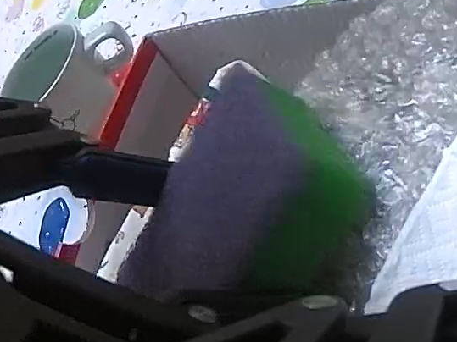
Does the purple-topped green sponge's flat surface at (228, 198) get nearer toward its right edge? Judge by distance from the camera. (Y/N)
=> Y
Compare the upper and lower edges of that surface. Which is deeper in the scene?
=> Upper
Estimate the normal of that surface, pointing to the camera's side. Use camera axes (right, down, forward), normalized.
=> x=-0.76, y=-0.39, z=-0.52
